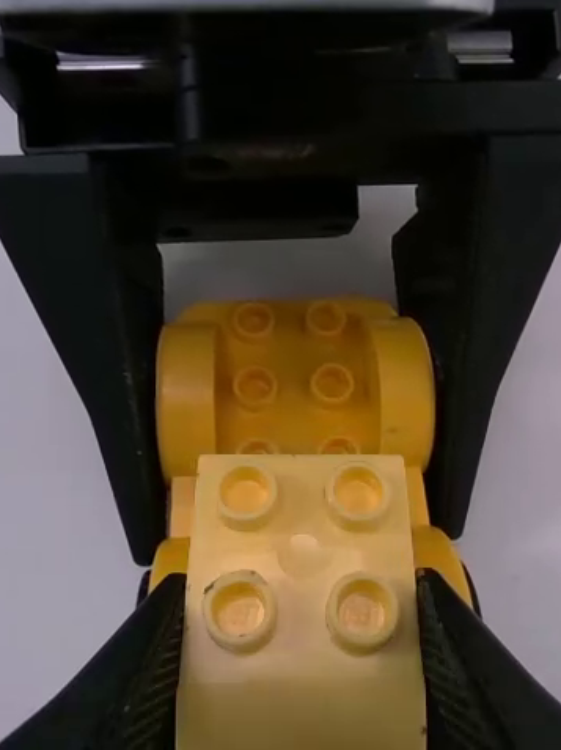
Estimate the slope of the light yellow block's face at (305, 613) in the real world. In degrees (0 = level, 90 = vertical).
2 degrees

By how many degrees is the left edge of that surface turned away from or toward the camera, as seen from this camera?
Toward the camera by 3 degrees

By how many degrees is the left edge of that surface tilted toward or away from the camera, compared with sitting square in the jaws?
Toward the camera by 3 degrees

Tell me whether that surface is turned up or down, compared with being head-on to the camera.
Up

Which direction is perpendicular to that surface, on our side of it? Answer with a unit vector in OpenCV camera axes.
[0.01, -0.51, -0.86]

